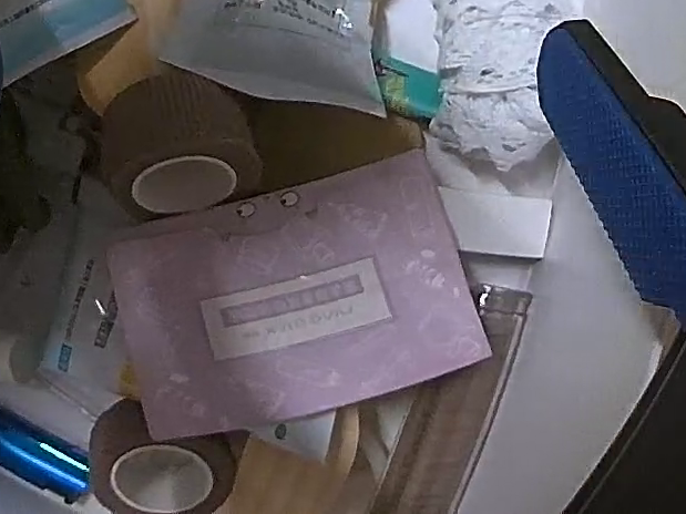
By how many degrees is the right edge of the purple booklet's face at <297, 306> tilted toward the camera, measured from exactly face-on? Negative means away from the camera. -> 6
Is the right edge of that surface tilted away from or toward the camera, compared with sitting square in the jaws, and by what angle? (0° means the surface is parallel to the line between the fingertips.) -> 8 degrees toward the camera
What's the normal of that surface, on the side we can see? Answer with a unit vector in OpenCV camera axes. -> x=-0.04, y=-0.06, z=-1.00
